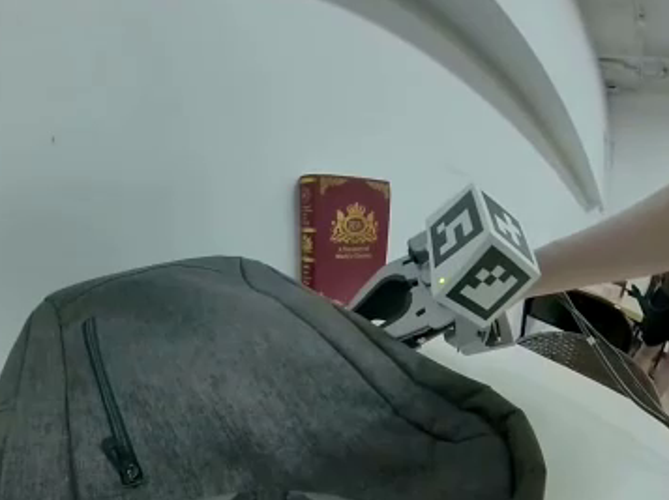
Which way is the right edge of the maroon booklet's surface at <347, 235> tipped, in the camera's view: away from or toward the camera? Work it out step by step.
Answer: Normal (right, down, forward): (0.53, 0.10, -0.84)
Result: Away.
